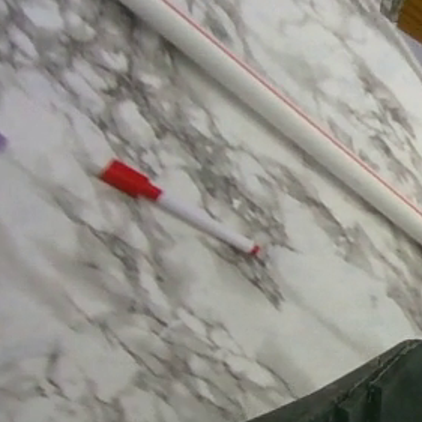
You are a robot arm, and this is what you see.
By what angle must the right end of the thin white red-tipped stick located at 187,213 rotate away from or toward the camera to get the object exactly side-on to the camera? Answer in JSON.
{"turn": "toward", "degrees": 5}
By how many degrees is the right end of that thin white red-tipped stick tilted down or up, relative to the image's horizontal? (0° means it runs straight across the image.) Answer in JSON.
{"direction": "down", "degrees": 30}
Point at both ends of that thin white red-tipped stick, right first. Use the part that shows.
259,255 and 105,166
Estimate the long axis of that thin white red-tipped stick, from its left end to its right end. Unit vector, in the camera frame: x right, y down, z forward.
x=0.82, y=0.56, z=0.10
